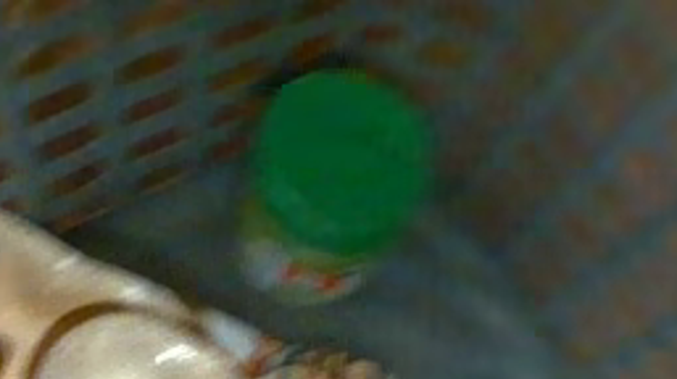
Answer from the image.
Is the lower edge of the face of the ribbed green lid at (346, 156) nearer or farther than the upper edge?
nearer
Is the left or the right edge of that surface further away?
right
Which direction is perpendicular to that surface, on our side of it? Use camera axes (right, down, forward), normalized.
[0.21, -0.42, -0.88]
